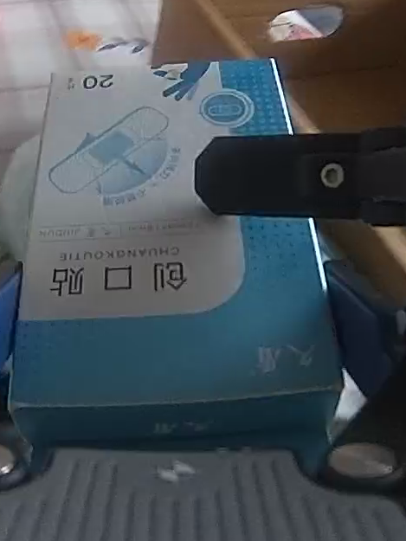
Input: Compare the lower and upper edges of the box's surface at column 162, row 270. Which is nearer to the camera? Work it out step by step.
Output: Normal (right, down, forward): x=-0.04, y=-0.51, z=-0.86
Result: The lower edge.
